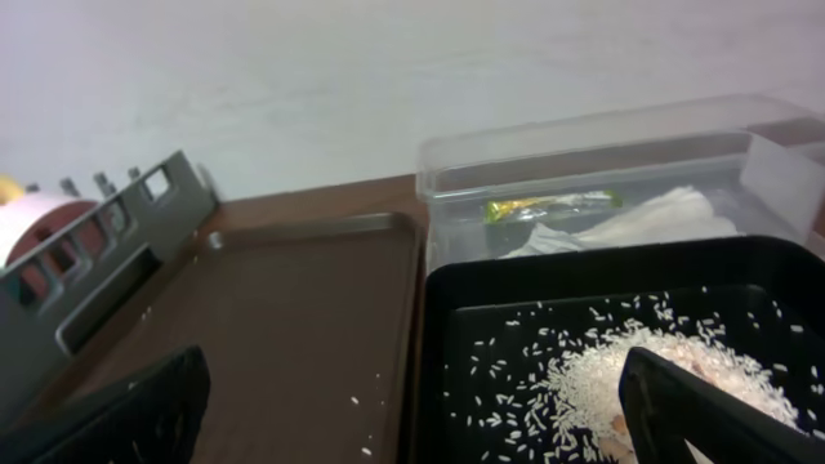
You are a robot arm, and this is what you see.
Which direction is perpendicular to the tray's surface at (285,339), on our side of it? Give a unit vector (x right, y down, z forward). x=-0.16, y=-0.85, z=-0.51
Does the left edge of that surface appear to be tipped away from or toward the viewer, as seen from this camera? Away
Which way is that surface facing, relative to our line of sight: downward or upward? Up
